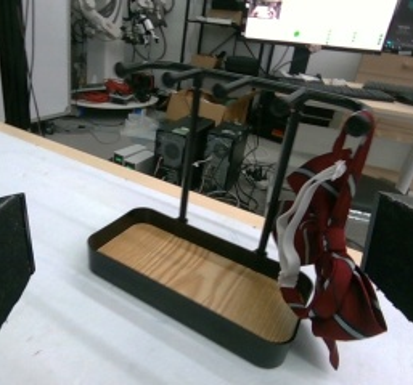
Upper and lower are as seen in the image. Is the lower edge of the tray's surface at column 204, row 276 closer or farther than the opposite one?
Closer

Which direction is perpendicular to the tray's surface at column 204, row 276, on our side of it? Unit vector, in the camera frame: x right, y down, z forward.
x=0.14, y=-0.88, z=-0.46

